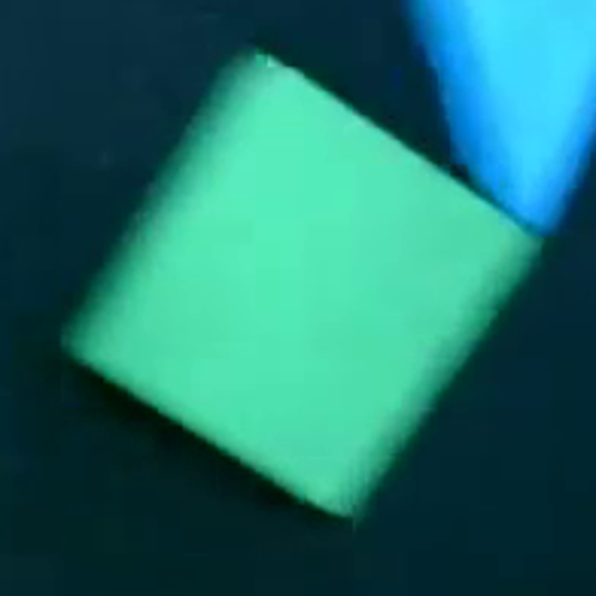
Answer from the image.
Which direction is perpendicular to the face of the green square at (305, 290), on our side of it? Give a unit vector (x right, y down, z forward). (0.40, 0.07, -0.92)
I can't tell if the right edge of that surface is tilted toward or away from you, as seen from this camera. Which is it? away
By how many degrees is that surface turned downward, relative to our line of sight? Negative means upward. 4
